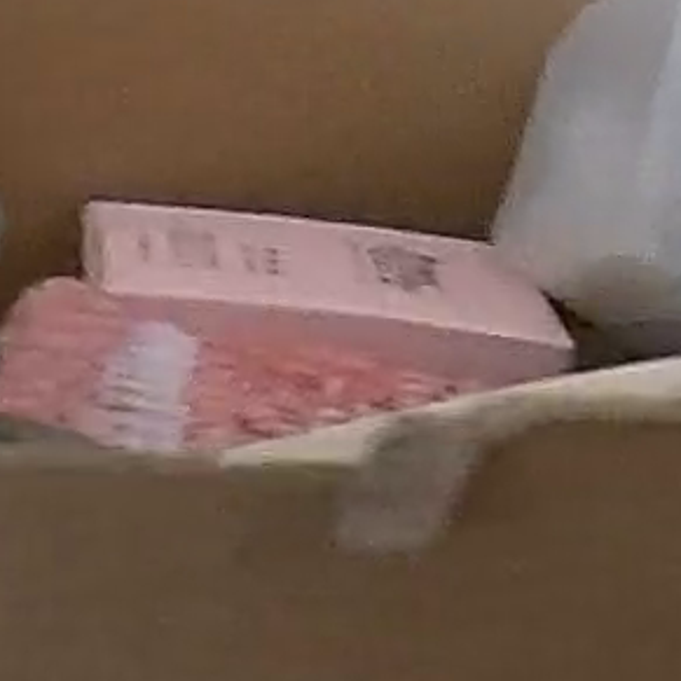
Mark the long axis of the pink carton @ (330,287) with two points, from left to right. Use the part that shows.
(80,249) and (578,339)
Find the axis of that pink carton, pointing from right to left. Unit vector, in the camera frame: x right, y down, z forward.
x=-0.98, y=-0.16, z=-0.15
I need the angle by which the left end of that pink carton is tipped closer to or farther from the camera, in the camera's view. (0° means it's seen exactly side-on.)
closer to the camera by 8°
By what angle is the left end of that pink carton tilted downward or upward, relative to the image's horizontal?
upward by 10°
